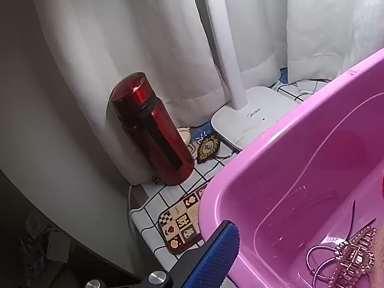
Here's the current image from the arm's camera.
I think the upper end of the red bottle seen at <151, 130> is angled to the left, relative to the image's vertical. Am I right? yes
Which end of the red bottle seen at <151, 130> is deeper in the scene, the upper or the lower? the lower end
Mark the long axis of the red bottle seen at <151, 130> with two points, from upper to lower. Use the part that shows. <123, 78> and <185, 180>
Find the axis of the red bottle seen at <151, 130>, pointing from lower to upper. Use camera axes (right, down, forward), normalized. x=-0.44, y=-0.71, z=-0.55
